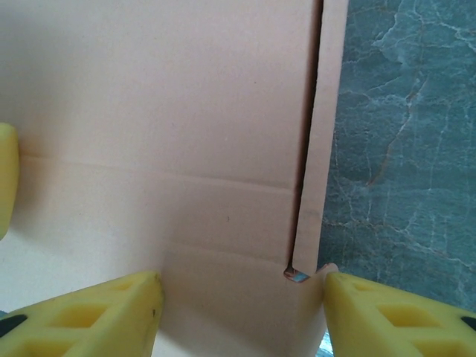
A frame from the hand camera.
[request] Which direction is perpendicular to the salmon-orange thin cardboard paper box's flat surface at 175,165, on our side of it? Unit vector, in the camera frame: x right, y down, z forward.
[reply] [-0.34, 0.05, -0.94]
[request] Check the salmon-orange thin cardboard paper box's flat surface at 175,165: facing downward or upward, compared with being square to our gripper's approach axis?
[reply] Up.
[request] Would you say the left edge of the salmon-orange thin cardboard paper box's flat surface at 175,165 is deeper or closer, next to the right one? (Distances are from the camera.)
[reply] Deeper.
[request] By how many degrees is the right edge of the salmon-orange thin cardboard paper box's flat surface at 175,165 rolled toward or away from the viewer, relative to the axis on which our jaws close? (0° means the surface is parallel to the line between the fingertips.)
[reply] 19° toward.
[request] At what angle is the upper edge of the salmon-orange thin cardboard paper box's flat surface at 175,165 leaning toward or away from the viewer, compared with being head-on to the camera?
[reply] 1° toward.
